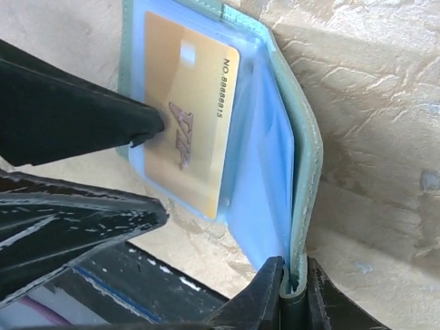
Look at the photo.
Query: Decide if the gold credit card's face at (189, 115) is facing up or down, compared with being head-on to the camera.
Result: Down.
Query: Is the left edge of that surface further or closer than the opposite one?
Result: Further.
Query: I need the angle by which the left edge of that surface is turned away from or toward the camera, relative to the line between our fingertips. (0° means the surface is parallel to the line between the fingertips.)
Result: 31 degrees away from the camera.
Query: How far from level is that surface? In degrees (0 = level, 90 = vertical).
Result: 3 degrees.
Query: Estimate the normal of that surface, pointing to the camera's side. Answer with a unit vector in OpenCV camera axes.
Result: [-0.68, 0.28, -0.68]
